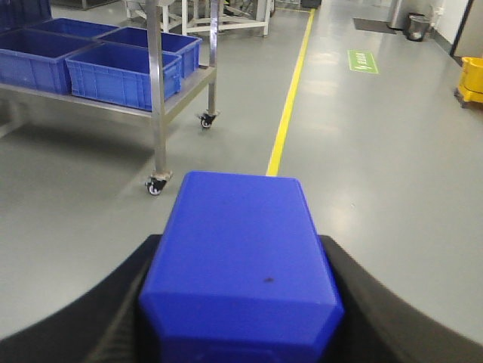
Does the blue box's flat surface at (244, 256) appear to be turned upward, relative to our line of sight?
yep
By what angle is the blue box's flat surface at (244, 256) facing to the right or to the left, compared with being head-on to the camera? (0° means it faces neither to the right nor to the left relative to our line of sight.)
right by 6 degrees
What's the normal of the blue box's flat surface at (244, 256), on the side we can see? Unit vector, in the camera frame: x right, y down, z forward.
[0.07, -0.87, -0.49]
